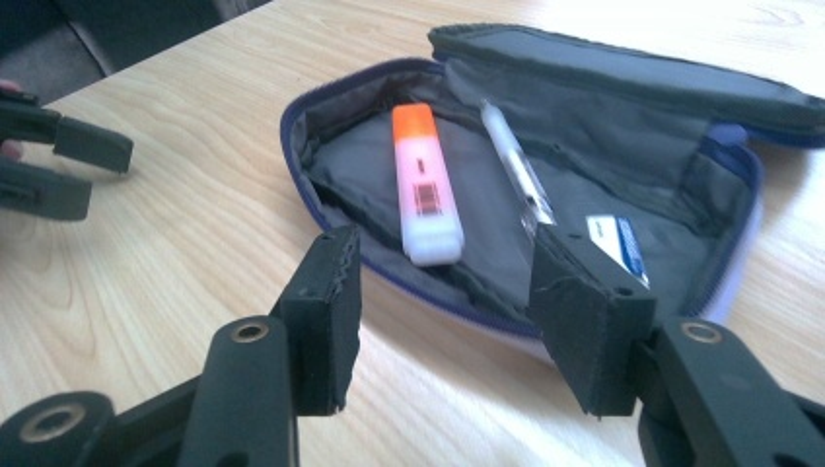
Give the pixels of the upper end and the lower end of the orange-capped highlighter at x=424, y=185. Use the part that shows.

x=409, y=103 and x=437, y=264

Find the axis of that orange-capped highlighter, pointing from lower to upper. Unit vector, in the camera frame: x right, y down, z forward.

[-0.09, -0.72, 0.69]

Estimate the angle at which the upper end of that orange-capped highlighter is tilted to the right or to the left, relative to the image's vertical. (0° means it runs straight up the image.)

10 degrees left

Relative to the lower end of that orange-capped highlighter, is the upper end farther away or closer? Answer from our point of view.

farther away

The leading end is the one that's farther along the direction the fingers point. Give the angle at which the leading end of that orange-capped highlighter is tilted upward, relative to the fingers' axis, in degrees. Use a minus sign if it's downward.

29

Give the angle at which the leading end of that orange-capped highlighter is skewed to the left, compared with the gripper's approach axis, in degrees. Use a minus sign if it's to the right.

6

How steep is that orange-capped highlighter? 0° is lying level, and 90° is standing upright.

2 degrees

